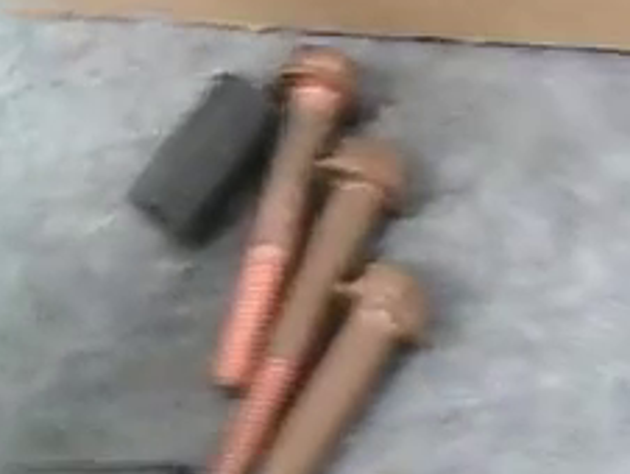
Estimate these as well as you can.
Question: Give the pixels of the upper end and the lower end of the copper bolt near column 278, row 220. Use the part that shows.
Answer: column 328, row 48 and column 229, row 388

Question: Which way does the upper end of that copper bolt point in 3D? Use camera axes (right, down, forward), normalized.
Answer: x=0.26, y=-0.90, z=0.35

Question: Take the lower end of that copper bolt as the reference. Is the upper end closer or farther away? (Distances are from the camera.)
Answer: farther away

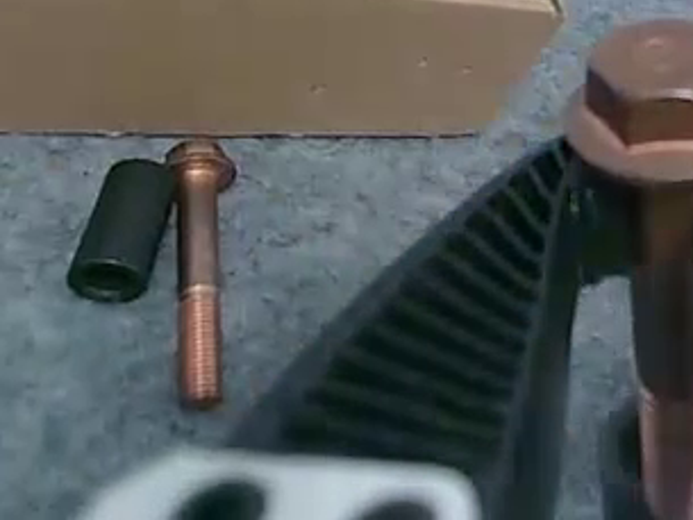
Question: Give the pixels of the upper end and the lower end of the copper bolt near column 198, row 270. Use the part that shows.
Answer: column 198, row 139 and column 198, row 409

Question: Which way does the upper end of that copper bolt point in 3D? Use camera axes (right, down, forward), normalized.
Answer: x=-0.12, y=-0.89, z=0.44

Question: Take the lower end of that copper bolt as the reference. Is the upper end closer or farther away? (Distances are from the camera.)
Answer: farther away

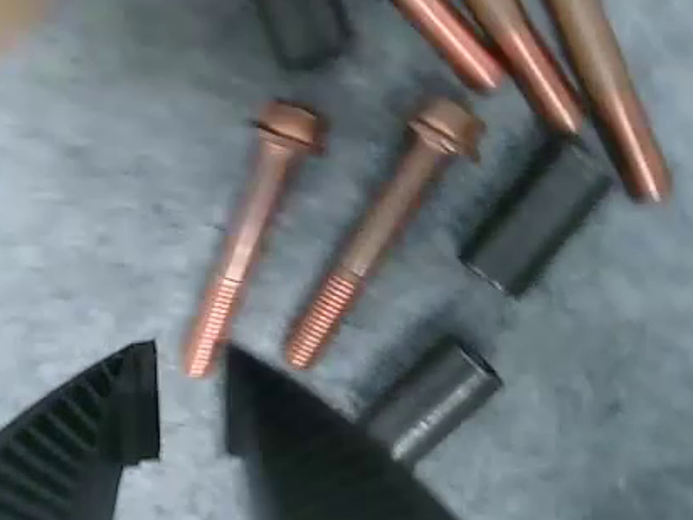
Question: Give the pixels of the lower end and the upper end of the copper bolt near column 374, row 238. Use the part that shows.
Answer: column 291, row 364 and column 461, row 105

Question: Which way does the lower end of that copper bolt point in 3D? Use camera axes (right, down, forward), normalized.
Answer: x=-0.52, y=0.82, z=0.22

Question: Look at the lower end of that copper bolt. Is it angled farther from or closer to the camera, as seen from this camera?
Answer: farther

